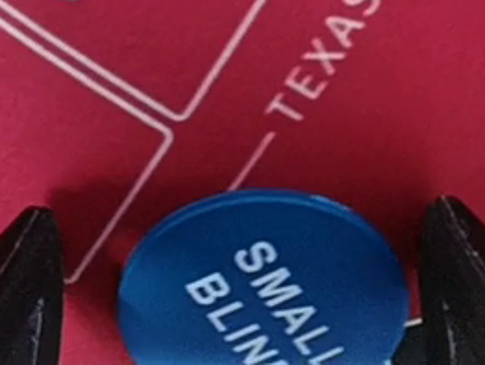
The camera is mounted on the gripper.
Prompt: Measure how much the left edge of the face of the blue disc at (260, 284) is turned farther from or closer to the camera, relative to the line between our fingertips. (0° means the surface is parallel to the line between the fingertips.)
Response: 0°

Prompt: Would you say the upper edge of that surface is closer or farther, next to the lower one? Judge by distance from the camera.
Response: Closer

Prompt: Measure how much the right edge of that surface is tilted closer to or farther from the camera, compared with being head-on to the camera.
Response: Farther from the camera by 2°

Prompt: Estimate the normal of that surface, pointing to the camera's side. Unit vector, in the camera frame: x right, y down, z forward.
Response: x=0.01, y=0.36, z=-0.93

